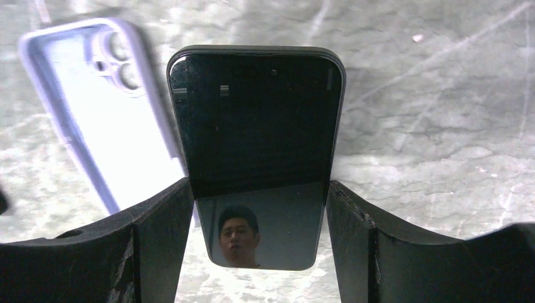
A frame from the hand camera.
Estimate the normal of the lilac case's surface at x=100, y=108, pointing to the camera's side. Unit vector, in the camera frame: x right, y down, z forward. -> x=-0.19, y=0.45, z=-0.87
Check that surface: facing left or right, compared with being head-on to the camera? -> left
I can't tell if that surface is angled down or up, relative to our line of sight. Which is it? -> down
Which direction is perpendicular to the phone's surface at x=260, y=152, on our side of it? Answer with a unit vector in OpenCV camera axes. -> x=-0.05, y=0.50, z=-0.86
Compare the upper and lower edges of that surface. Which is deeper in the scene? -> the lower edge
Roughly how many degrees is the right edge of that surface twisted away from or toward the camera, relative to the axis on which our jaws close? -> toward the camera by 2 degrees
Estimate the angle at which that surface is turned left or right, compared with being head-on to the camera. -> left by 5 degrees
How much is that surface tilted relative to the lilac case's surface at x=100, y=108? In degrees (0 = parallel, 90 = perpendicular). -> 9 degrees
